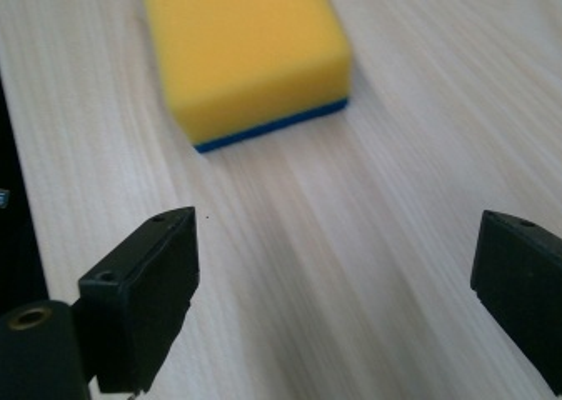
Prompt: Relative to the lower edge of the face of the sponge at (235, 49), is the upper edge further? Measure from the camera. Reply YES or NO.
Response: YES

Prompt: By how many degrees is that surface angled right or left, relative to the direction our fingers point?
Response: Left by 5°

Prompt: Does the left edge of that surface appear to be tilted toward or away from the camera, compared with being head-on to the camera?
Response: Away

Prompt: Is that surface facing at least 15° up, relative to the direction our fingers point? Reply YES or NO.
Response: YES

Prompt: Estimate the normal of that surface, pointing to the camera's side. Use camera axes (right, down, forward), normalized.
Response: [-0.11, -0.29, -0.95]

